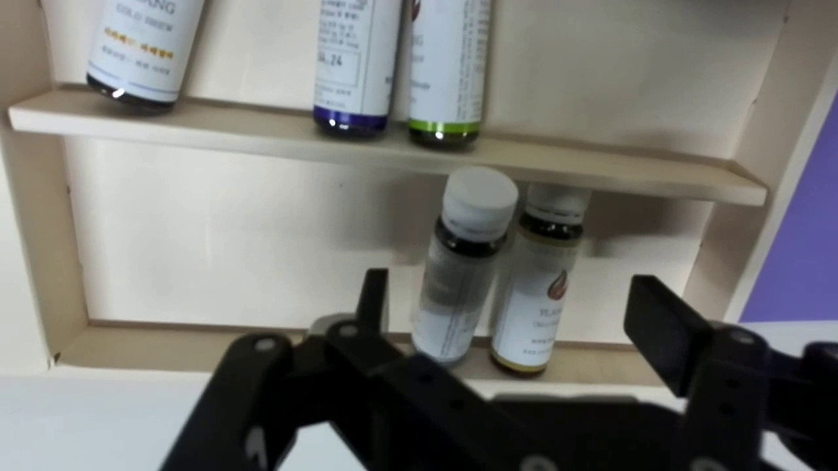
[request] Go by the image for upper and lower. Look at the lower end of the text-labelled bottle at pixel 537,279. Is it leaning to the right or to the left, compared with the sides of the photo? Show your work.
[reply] Ends: lower 513,373; upper 561,185
Result: To the left
